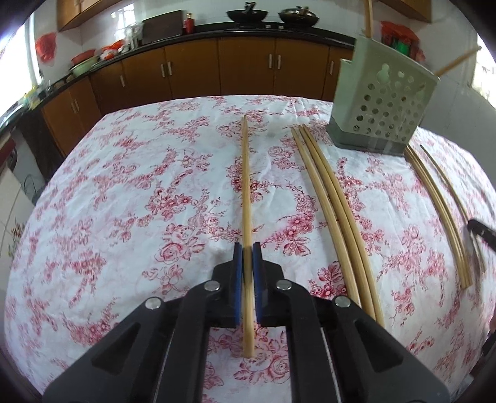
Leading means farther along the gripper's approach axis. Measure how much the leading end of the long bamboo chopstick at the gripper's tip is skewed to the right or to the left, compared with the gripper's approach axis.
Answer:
Left by 1°
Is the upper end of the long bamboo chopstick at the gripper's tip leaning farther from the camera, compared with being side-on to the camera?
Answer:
Yes
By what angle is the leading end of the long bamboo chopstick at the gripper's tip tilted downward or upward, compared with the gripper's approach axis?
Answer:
Up by 36°
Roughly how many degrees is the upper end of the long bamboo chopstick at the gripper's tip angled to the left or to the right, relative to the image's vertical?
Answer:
Left by 1°
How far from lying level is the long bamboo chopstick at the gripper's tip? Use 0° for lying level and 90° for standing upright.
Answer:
1°
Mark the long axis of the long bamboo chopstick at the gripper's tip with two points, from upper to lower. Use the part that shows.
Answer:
[244, 115] and [249, 357]
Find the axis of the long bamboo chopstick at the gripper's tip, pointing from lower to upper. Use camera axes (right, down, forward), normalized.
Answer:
x=-0.02, y=-0.77, z=0.63
